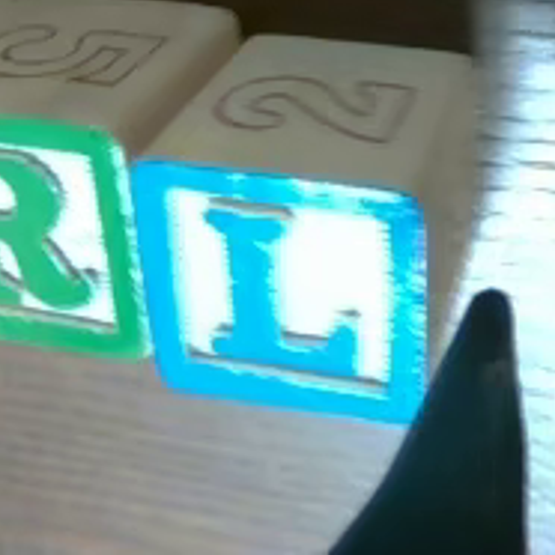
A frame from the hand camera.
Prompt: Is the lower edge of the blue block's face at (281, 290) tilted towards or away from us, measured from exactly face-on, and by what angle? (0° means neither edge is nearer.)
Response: 40 deg away from us

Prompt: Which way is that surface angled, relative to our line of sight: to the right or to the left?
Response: to the left

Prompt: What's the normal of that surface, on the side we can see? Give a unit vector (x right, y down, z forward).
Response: [-0.34, 0.60, -0.73]

